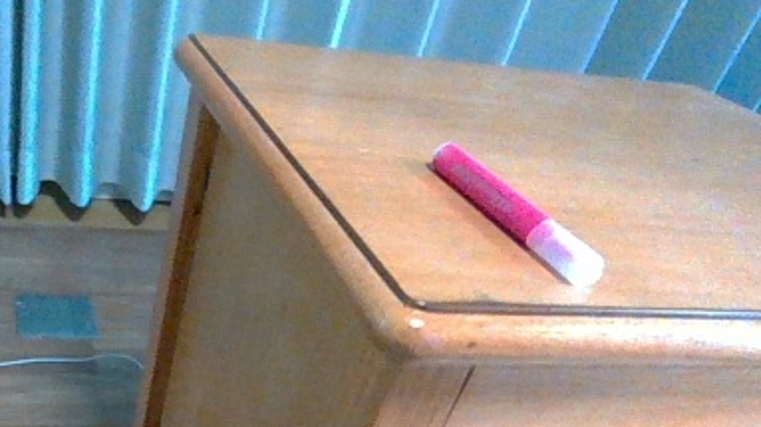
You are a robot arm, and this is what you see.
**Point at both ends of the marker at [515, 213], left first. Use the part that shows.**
[437, 148] and [597, 280]

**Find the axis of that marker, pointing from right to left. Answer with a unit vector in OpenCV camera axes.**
x=-0.42, y=-0.45, z=0.79

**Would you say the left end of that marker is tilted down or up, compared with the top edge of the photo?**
Up.

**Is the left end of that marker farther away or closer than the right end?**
Farther away.

